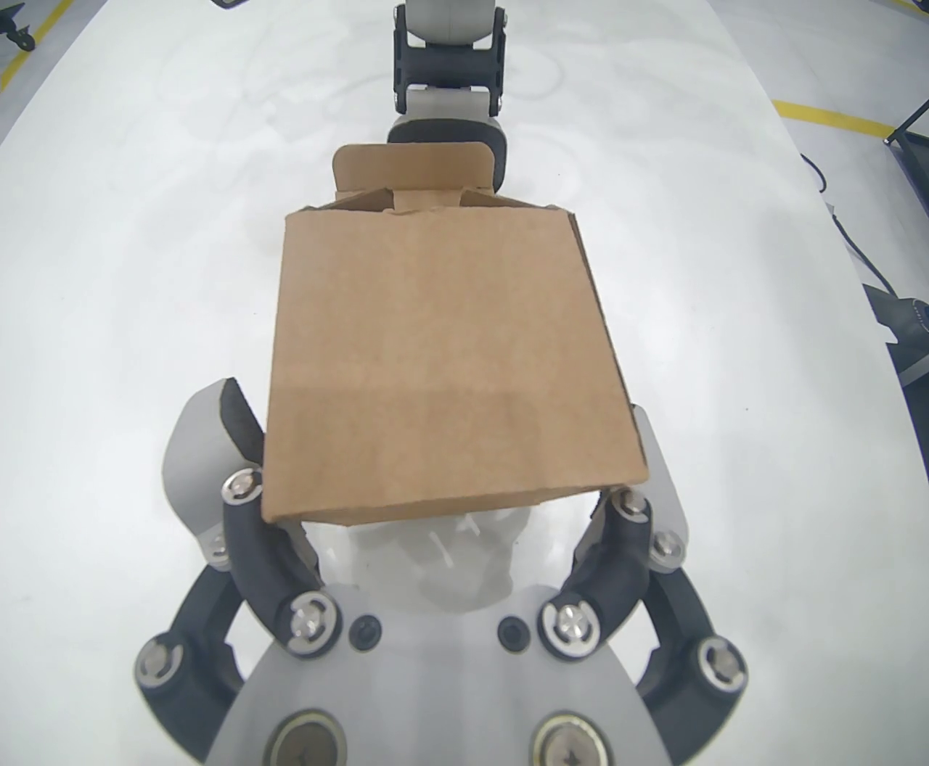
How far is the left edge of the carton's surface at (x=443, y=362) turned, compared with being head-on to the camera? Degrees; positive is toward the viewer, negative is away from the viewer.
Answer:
4
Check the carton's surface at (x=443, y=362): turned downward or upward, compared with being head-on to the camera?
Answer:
up
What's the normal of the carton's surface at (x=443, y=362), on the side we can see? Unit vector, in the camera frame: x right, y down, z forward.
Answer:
[0.11, -0.39, -0.91]
